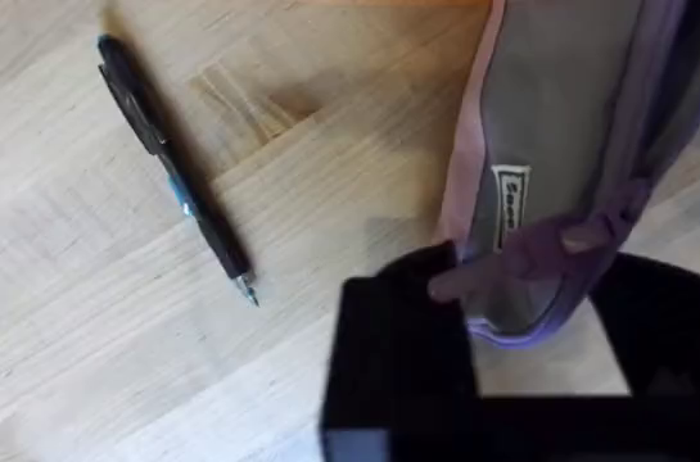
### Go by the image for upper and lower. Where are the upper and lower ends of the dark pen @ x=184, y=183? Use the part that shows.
x=94, y=38 and x=259, y=303

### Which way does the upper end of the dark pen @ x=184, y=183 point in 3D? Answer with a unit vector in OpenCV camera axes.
(-0.48, -0.87, -0.12)

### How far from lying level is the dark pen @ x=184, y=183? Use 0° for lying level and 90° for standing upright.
1 degree

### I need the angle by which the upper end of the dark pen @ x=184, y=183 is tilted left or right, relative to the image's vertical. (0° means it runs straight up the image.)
32 degrees left

